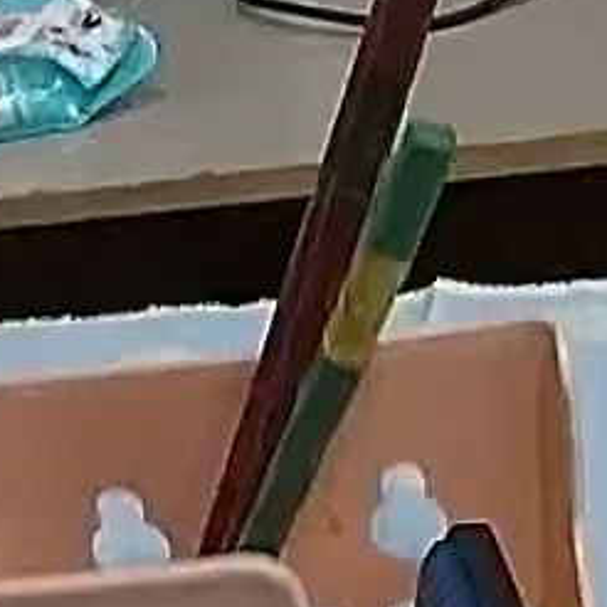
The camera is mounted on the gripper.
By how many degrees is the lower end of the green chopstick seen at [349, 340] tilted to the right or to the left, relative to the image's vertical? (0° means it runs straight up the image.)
Left by 23 deg

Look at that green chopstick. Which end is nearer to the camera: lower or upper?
Upper

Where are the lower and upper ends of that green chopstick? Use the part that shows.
[255, 556] and [440, 122]

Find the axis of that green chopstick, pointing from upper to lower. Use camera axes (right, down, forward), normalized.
[-0.31, 0.78, 0.54]

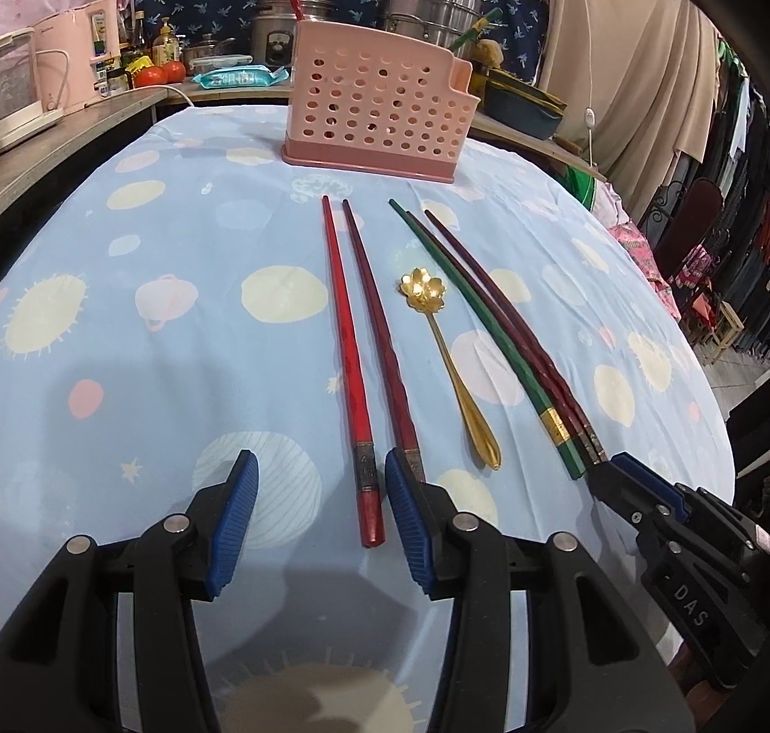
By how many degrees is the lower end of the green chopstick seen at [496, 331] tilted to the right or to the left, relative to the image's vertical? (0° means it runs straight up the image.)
Right by 35 deg

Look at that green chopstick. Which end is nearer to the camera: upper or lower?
Lower

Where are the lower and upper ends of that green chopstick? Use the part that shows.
[580, 477] and [389, 200]

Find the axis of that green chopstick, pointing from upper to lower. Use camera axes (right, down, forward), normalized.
[0.39, 0.79, -0.48]

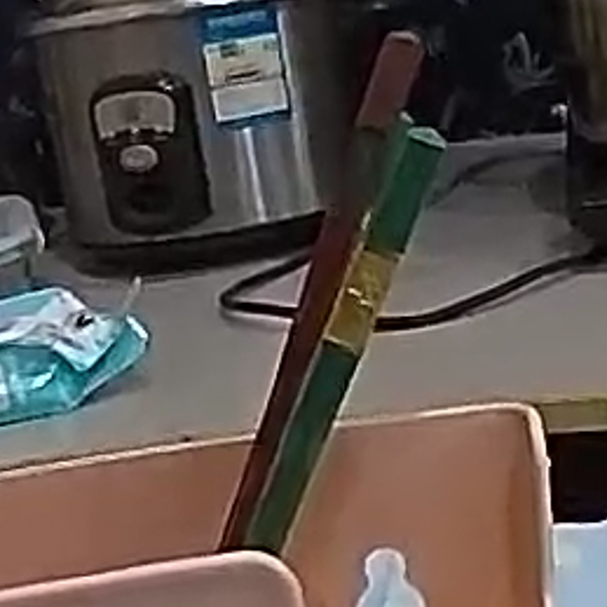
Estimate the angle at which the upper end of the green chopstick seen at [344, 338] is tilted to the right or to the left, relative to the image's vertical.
Right by 21 deg

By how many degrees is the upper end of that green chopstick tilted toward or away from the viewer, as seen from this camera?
Toward by 20 deg

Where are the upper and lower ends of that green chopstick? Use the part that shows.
[430, 127] and [263, 553]

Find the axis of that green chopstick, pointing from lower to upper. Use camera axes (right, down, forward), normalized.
[0.32, -0.90, -0.31]

